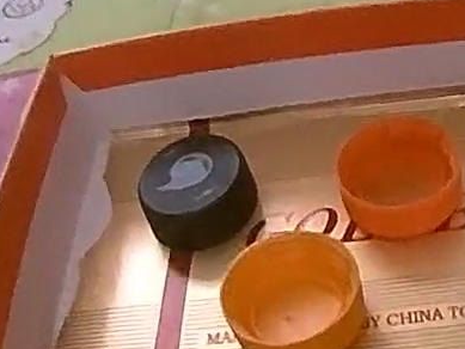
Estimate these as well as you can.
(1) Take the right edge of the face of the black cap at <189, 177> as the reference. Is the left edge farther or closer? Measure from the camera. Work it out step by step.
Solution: Normal (right, down, forward): x=-0.25, y=-0.67, z=-0.70
Result: farther
